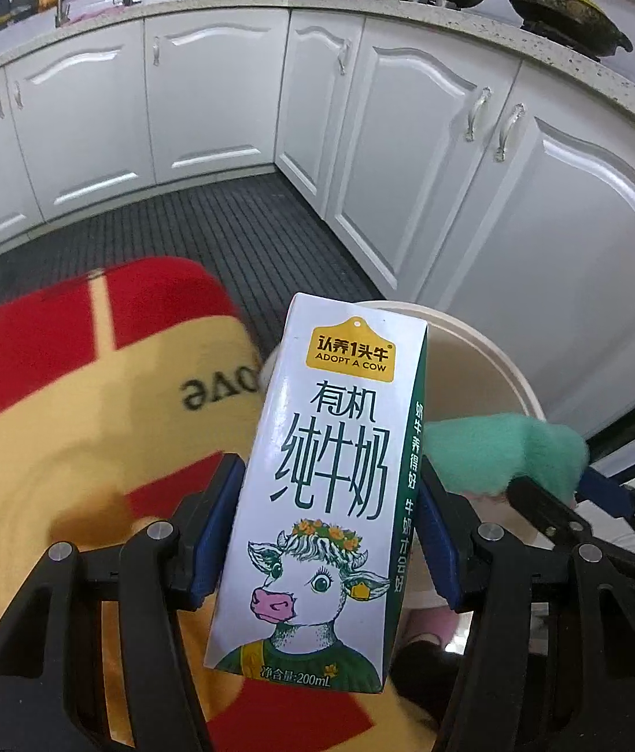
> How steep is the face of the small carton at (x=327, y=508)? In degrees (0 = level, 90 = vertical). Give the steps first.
Normal (right, down, forward): (0.05, -0.42, -0.91)
Up: (0.14, -0.52, -0.84)
Result: 8°
